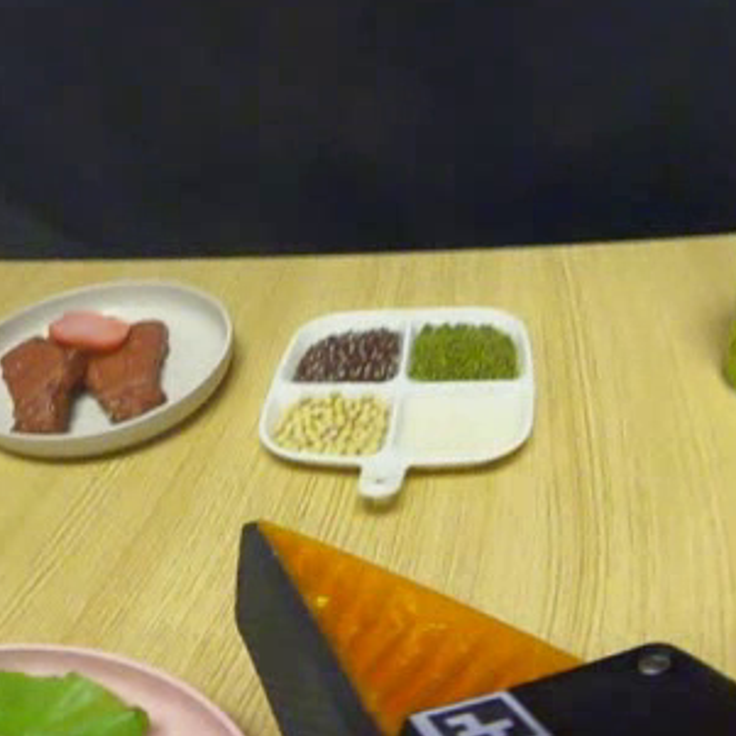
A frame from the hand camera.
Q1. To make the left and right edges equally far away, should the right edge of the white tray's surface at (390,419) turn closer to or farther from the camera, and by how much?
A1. turn it farther from the camera by 6 deg

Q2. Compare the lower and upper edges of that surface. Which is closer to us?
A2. lower

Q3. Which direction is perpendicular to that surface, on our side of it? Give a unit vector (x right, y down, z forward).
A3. x=-0.10, y=-0.80, z=-0.59

